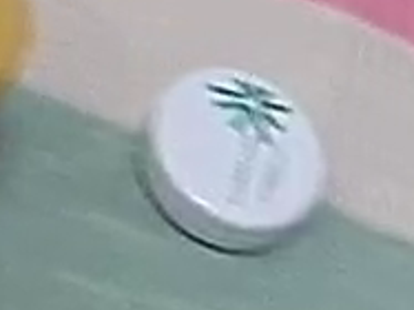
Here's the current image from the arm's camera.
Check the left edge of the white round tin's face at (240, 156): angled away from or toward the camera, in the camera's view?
toward
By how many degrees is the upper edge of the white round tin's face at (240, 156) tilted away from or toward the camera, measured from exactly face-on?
35 degrees away
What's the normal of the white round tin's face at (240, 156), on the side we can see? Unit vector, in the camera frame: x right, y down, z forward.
x=0.32, y=-0.54, z=-0.78
